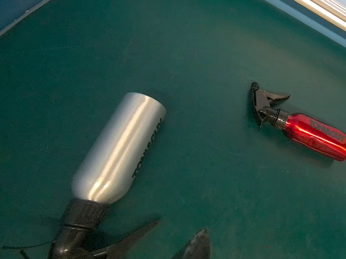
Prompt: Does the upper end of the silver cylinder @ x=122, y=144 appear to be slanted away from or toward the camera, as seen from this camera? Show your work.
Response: Ends: upper x=147, y=96; lower x=92, y=201
Axis, lower to upper (right, down, forward): (0.34, -0.89, 0.31)
Result: away from the camera

